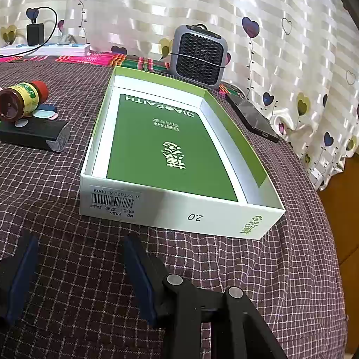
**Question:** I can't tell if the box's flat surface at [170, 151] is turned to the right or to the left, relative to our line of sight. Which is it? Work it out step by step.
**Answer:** Normal (right, down, forward): x=0.36, y=-0.71, z=-0.61
Result: to the right

